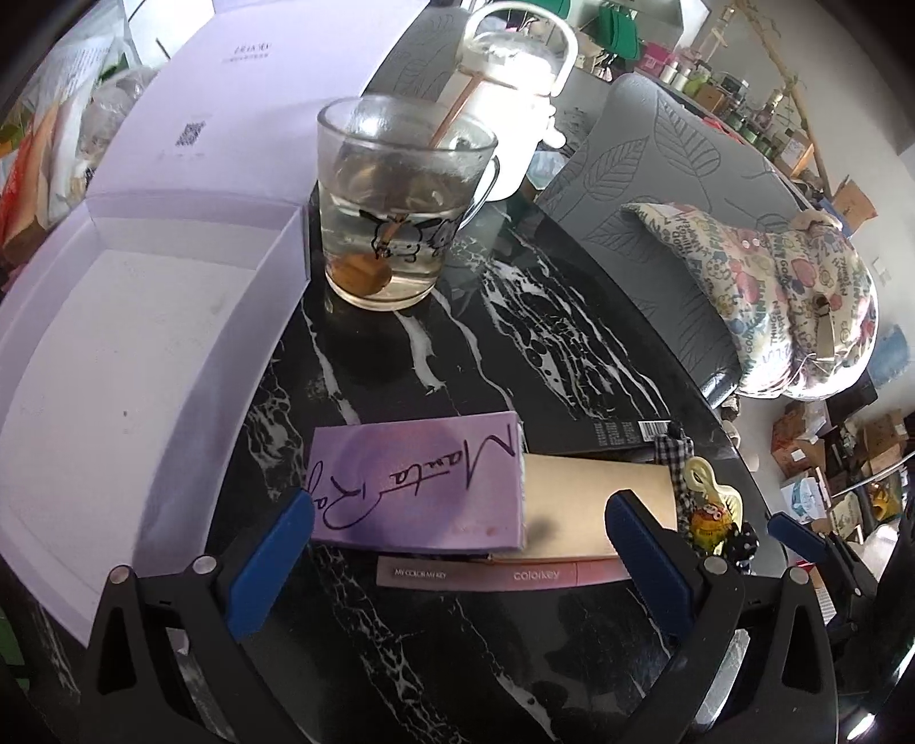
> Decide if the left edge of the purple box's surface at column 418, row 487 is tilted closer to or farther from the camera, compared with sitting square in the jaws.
farther from the camera
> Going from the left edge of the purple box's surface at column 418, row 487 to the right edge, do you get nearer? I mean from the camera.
yes
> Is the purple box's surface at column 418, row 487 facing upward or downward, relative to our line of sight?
upward
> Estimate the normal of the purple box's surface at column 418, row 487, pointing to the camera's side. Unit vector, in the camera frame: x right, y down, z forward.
x=-0.26, y=-0.53, z=-0.81
